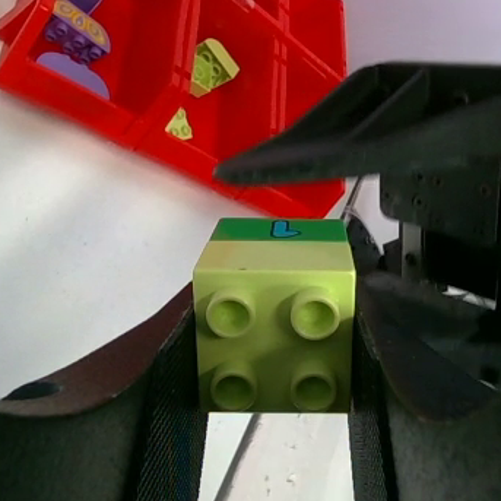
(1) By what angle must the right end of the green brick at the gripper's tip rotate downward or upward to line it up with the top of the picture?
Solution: 0 deg.
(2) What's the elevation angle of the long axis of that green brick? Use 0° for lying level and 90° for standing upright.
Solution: 43 deg.
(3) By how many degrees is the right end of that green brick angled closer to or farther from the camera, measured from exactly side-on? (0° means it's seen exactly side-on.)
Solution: 6 deg farther.
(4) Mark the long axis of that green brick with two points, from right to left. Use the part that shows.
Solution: [347, 231] and [212, 230]
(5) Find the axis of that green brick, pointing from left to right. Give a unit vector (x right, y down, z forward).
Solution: (1.00, 0.00, 0.06)
